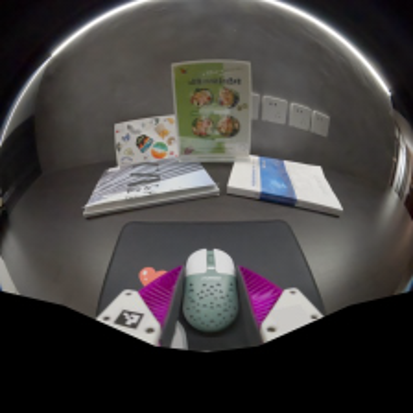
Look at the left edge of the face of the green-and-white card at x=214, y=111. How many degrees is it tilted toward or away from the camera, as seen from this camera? 0°
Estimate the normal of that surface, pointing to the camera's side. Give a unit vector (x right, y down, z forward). (-0.05, 0.59, -0.80)
